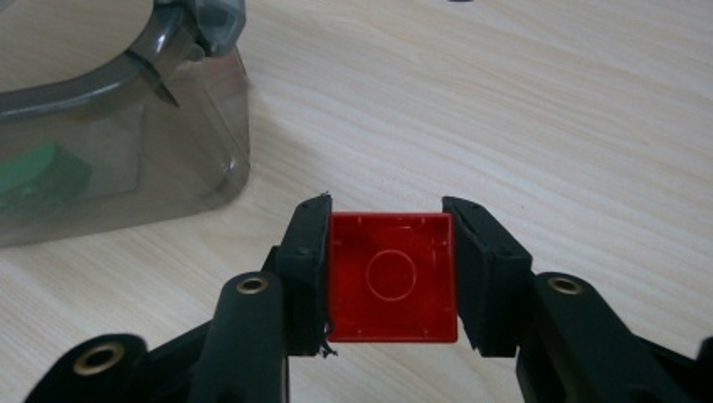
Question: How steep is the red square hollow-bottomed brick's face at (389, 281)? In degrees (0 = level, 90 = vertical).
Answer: 11°.

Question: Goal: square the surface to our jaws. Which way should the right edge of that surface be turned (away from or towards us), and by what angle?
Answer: Turn it away from us by 2°.

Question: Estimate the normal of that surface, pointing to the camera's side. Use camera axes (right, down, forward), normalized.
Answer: (-0.03, -0.22, -0.98)

